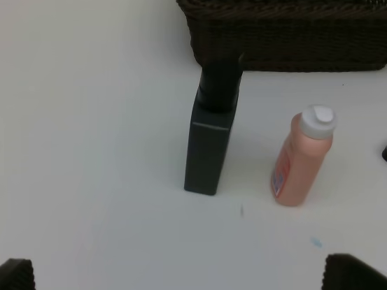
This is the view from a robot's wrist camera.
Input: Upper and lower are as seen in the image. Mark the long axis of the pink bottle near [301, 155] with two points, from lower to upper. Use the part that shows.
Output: [281, 204] and [321, 104]
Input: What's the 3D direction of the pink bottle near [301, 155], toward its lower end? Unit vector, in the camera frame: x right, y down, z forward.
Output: [-0.10, 0.73, 0.68]
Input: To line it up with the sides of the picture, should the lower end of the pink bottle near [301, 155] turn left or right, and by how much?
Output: turn it 22 degrees right
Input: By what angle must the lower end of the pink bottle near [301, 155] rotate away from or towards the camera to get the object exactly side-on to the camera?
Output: turn it 41 degrees towards the camera
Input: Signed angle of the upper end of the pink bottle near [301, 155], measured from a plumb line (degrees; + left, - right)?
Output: 3
